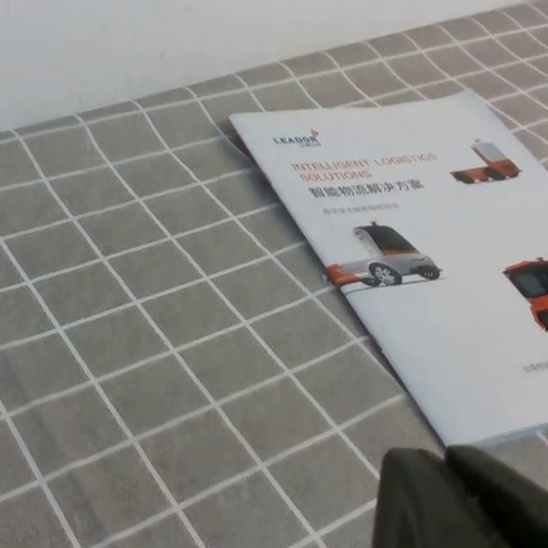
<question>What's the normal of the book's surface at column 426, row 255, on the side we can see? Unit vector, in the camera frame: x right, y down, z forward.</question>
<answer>(0.24, -0.72, -0.65)</answer>
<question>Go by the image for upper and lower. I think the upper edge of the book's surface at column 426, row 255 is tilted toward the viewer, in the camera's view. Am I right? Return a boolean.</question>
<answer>False</answer>
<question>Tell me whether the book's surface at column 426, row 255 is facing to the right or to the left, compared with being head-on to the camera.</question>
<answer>Right.</answer>
